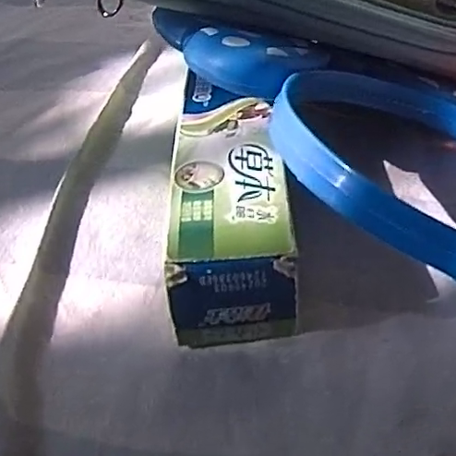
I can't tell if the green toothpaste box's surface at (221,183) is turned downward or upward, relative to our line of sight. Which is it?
up
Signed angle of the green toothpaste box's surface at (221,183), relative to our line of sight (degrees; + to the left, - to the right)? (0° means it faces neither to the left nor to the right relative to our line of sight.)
4
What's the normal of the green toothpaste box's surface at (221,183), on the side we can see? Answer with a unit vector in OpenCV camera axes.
[-0.05, -0.80, -0.59]
